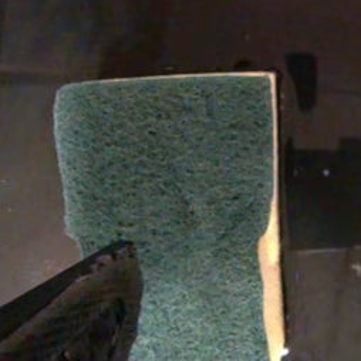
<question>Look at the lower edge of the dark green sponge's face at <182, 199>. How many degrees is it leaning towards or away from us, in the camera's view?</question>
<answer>away by 11°</answer>
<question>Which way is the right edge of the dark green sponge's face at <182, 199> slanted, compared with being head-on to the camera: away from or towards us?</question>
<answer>towards</answer>
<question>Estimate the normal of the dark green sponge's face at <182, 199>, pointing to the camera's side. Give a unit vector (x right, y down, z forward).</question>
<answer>x=-0.24, y=0.15, z=-0.96</answer>
